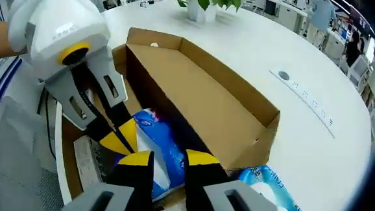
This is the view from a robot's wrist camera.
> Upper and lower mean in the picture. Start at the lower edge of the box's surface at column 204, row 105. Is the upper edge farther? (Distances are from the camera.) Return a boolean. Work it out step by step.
Normal (right, down, forward): (0.41, -0.74, -0.54)
Result: True
